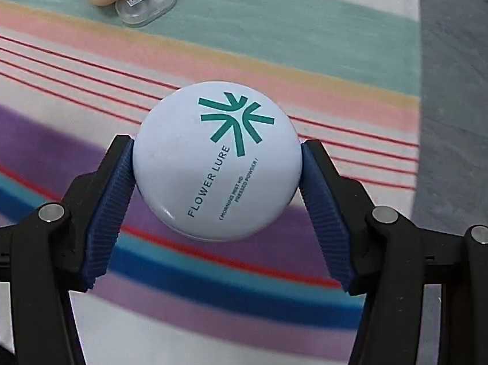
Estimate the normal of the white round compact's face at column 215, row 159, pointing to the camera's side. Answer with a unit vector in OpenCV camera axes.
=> x=0.11, y=-0.22, z=-0.97
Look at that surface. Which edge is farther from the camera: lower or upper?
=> Upper
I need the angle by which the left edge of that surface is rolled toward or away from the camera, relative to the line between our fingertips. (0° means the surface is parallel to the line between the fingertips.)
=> 2° toward
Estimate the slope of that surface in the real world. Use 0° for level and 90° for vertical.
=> 5°
